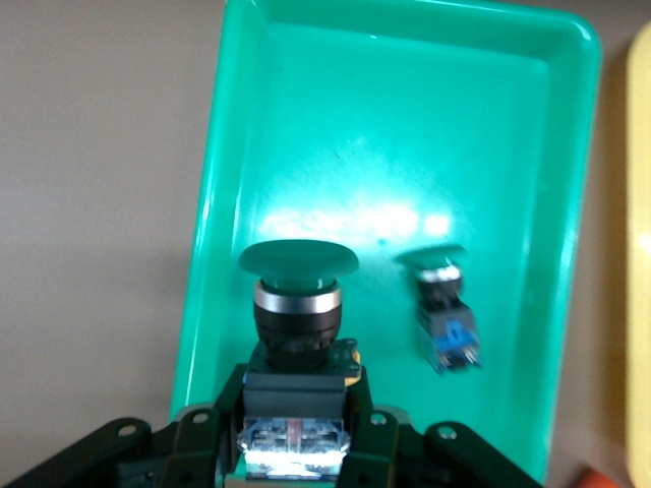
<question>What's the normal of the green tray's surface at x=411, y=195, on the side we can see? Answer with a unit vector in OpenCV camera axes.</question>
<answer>x=0.00, y=0.00, z=-1.00</answer>
